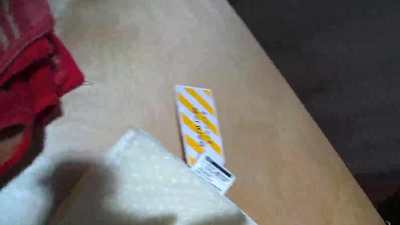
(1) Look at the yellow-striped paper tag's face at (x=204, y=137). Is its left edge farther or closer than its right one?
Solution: closer
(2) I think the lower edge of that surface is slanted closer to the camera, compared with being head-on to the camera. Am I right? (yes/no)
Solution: yes
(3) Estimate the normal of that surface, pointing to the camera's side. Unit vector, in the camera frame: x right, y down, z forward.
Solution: x=0.45, y=-0.34, z=-0.82
